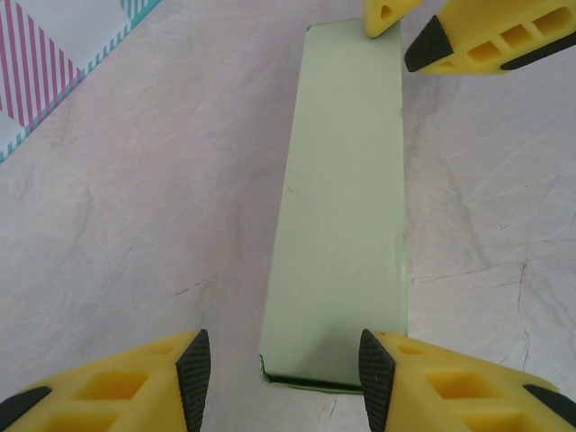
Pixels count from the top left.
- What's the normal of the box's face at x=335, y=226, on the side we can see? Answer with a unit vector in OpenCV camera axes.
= x=-0.24, y=-0.43, z=-0.87
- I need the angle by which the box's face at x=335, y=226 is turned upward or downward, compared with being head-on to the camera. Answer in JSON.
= {"direction": "up", "degrees": 24}
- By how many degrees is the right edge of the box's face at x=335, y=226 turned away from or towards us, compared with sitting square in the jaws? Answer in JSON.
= {"direction": "towards", "degrees": 14}
